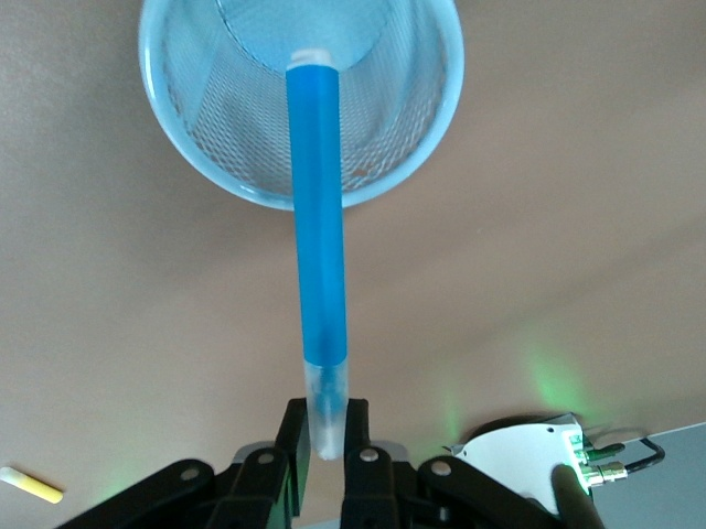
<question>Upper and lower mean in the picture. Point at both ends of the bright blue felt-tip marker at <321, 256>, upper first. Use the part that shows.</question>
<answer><312, 49> and <331, 459></answer>
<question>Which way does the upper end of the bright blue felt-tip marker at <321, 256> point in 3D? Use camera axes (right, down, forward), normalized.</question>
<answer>x=-0.02, y=-0.95, z=-0.31</answer>
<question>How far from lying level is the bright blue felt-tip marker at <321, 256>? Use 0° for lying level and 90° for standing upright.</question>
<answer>29 deg</answer>
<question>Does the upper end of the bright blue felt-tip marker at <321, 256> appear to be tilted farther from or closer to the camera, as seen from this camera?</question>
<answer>closer</answer>
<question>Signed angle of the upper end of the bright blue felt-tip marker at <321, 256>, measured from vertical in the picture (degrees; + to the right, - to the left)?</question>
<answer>-3</answer>
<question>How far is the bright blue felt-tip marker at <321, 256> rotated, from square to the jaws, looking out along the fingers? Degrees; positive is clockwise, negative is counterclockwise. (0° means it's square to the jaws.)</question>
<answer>-1</answer>
